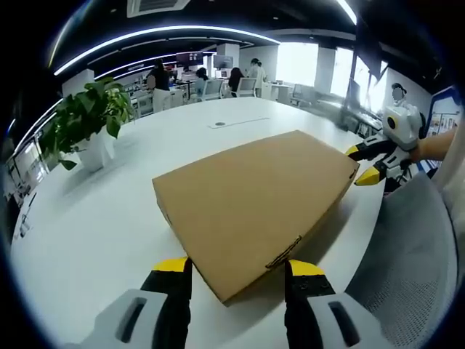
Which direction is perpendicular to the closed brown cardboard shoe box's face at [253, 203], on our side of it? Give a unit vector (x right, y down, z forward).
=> (0.01, -0.79, -0.62)
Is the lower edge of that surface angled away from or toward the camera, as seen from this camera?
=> Toward
